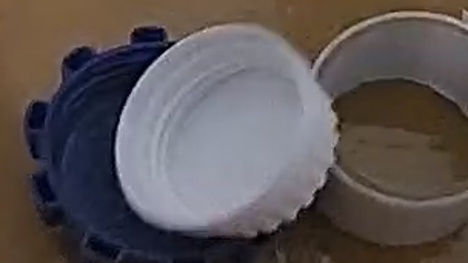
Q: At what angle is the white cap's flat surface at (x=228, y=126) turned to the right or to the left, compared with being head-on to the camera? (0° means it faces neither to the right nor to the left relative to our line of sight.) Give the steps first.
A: Normal (right, down, forward): [-0.12, -0.19, -0.97]
Result: To the left by 7°.
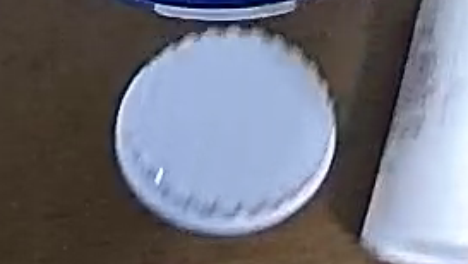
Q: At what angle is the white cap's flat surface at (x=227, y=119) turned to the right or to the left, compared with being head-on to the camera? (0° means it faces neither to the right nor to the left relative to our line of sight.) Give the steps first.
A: Normal (right, down, forward): [0.10, -0.21, -0.97]
Result: To the right by 6°.
